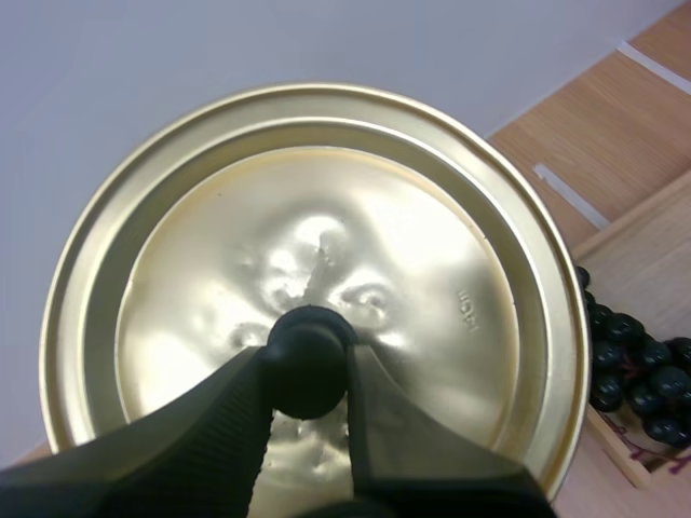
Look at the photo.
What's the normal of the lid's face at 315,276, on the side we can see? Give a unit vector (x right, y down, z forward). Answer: [-0.06, -0.11, -0.99]
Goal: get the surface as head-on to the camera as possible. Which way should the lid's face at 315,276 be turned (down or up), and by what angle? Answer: turn it down by 4 degrees
